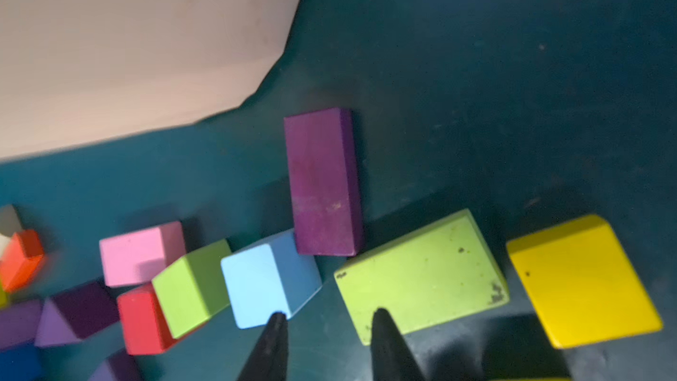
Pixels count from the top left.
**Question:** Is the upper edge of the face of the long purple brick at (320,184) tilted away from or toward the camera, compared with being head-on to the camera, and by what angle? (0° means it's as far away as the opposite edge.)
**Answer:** 6 degrees toward the camera

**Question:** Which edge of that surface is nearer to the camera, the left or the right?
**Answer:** the right edge

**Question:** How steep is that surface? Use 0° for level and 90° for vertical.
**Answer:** 2 degrees

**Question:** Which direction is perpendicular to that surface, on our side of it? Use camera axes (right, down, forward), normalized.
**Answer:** (-0.38, 0.11, -0.92)

